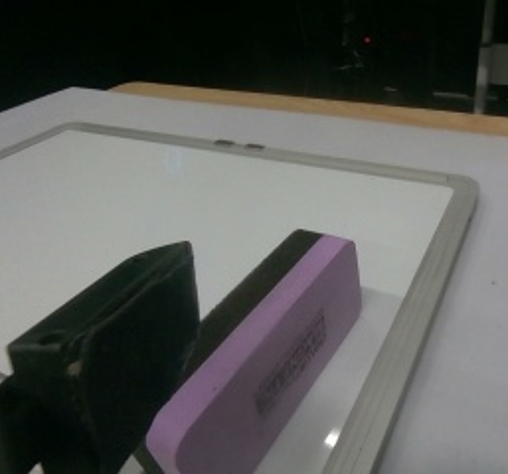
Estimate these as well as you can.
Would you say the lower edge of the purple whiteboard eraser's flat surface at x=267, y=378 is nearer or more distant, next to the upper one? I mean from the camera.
more distant
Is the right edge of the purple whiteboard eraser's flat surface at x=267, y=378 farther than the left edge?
yep
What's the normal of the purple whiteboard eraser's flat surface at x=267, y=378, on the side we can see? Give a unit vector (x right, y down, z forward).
(0.74, 0.18, -0.65)
